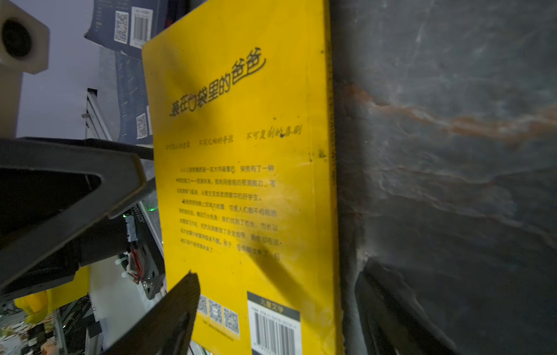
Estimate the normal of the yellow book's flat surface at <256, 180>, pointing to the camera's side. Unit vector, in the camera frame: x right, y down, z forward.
x=-0.53, y=0.12, z=-0.84
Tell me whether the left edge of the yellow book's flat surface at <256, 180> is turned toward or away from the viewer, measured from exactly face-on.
Away.
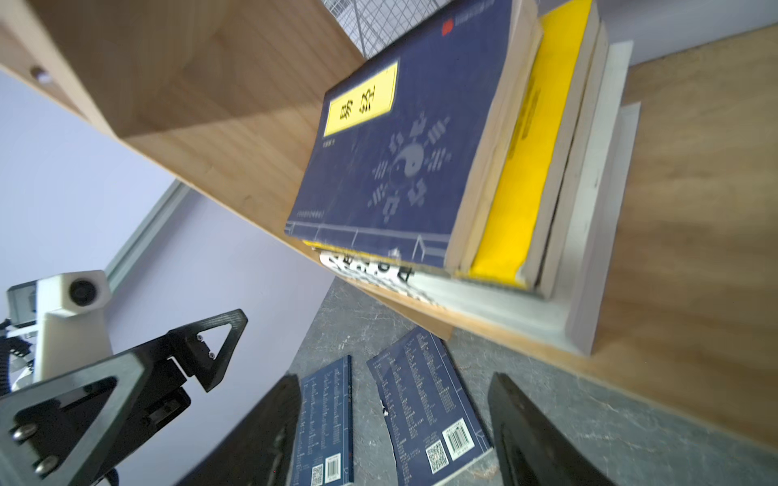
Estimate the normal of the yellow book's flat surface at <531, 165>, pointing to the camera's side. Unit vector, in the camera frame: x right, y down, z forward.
x=-0.64, y=-0.37, z=-0.68
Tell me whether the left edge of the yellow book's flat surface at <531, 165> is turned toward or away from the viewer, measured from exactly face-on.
Away.
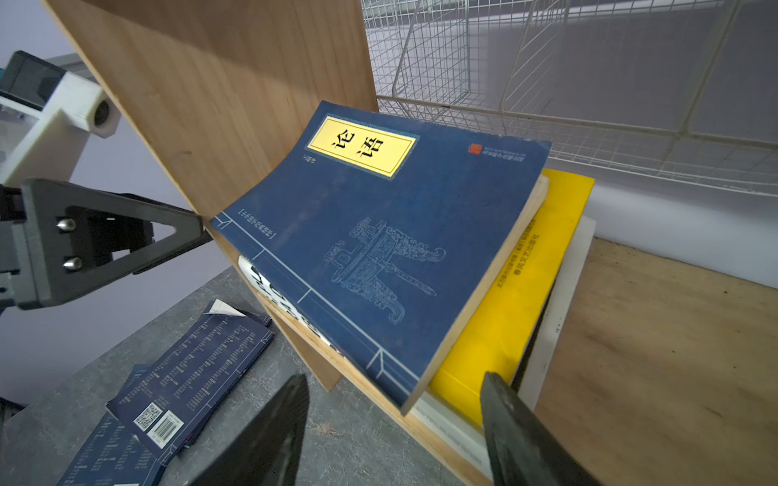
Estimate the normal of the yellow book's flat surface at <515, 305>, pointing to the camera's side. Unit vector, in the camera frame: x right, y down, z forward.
x=-0.16, y=-0.64, z=-0.75
